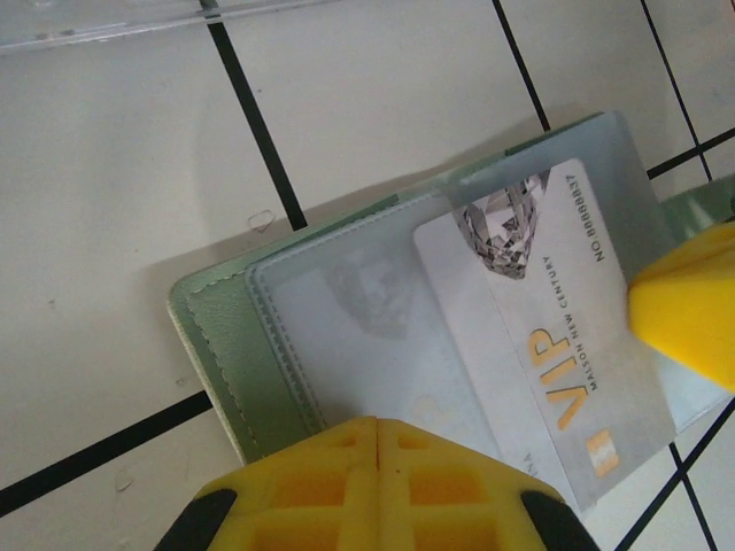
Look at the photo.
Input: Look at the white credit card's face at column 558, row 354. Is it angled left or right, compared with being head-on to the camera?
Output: Right
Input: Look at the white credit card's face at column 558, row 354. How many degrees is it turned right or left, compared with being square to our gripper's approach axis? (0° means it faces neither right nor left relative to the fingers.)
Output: 27° right
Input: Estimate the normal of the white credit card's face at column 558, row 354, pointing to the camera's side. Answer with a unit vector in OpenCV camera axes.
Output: x=0.39, y=-0.09, z=-0.92
